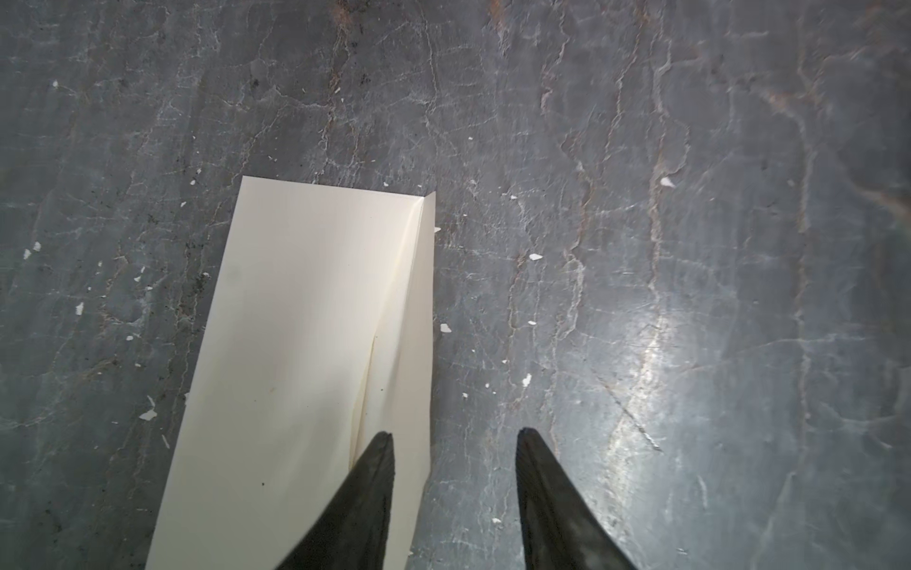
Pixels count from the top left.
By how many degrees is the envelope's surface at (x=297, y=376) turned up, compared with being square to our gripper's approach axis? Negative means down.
37
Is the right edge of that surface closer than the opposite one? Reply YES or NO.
YES
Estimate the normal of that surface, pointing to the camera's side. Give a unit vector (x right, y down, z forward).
x=-0.09, y=-0.14, z=-0.99
